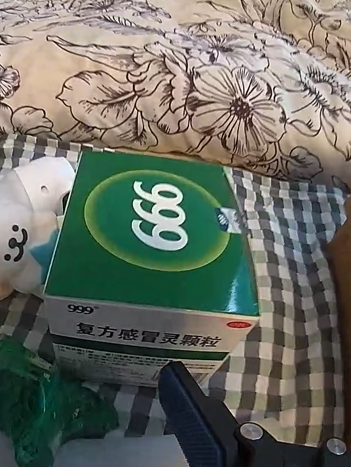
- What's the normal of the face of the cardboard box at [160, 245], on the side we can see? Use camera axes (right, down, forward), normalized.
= [0.20, -0.68, -0.70]
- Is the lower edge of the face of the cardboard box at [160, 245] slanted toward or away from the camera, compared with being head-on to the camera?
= Toward.
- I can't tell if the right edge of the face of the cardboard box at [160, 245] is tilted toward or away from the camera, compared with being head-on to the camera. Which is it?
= Away.
